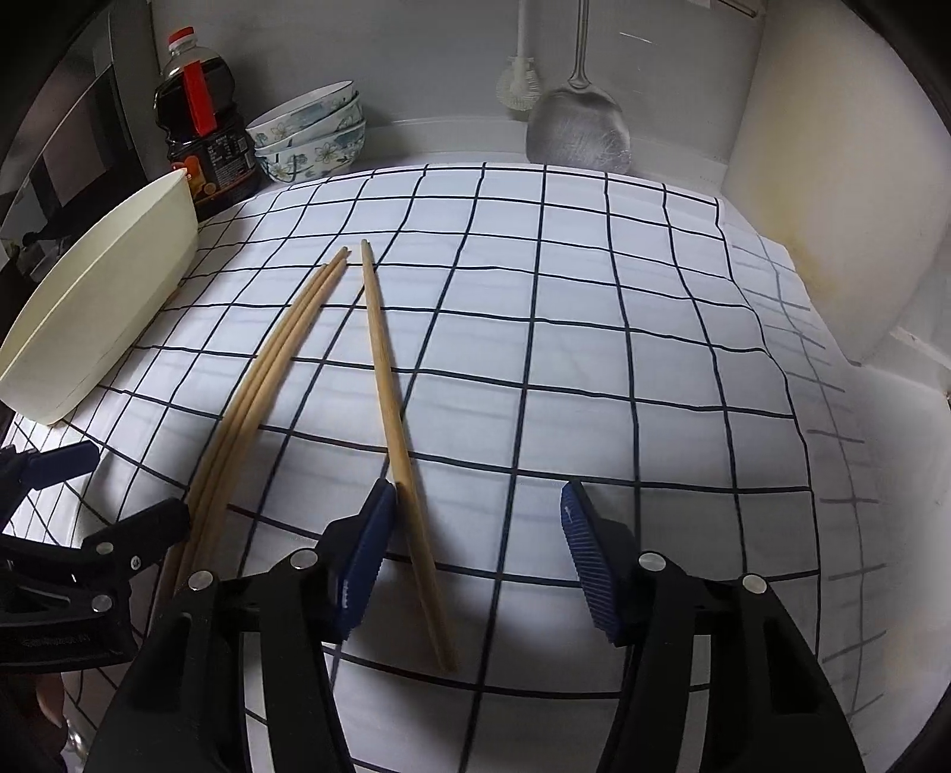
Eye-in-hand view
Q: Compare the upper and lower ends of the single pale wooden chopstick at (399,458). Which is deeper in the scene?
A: the upper end
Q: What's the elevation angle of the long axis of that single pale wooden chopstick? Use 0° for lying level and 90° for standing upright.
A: 0°
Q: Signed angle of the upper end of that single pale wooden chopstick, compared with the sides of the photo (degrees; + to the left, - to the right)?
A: 11
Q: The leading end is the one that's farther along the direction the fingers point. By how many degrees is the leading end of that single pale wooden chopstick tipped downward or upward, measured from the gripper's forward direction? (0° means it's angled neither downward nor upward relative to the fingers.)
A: upward by 42°
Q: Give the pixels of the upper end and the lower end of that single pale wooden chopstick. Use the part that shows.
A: (367,239) and (452,671)
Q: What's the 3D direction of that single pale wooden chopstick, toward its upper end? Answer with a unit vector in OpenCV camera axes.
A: x=-0.27, y=-0.78, z=0.57
